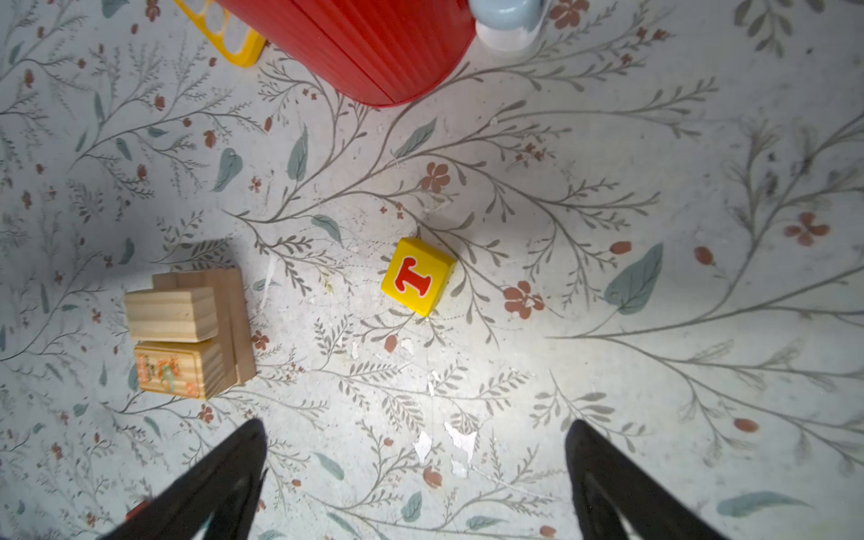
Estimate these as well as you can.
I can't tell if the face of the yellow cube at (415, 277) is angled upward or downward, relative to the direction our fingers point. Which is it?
upward

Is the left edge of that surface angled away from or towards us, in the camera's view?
away from us

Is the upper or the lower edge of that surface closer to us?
the upper edge

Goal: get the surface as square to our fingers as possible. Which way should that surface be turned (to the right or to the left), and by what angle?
turn it to the right by 21°

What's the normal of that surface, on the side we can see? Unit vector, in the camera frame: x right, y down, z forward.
(-0.28, 0.13, -0.95)

